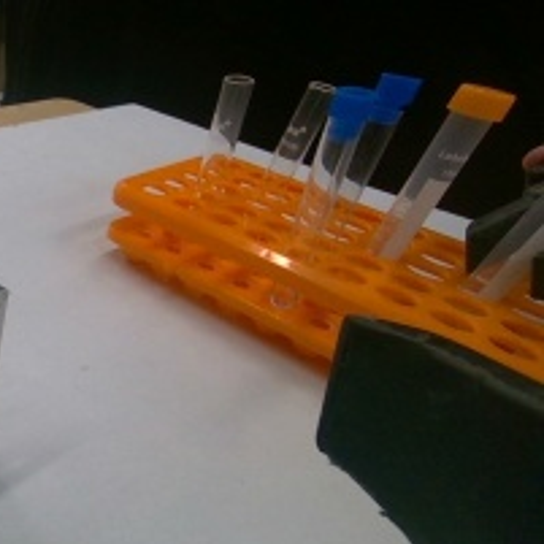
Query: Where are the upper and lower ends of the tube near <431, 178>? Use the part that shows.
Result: <488, 88> and <382, 256>
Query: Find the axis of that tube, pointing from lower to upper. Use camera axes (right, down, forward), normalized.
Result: (0.38, -0.86, -0.34)
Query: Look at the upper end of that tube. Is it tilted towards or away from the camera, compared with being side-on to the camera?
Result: Towards.
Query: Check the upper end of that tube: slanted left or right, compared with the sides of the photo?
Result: Right.
